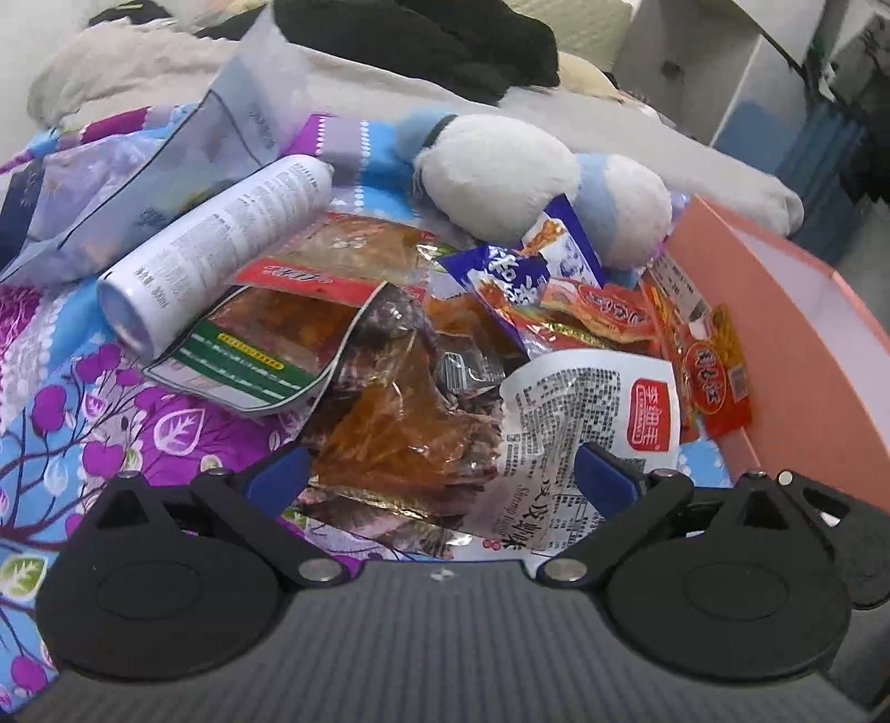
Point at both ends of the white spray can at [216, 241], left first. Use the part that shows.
[113, 329] and [330, 165]
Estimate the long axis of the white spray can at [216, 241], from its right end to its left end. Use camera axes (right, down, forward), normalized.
x=-0.30, y=0.66, z=-0.69
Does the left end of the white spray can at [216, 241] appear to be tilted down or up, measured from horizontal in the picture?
Down.
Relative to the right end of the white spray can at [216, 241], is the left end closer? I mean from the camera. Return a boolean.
True
